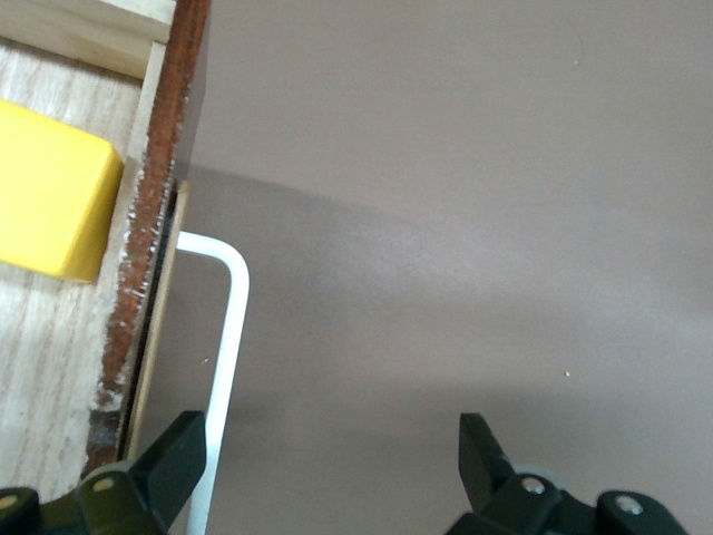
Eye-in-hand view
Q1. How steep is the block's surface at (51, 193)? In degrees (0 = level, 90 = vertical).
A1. 4 deg

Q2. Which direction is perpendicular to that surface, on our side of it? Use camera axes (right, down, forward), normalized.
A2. x=0.28, y=-0.02, z=-0.96

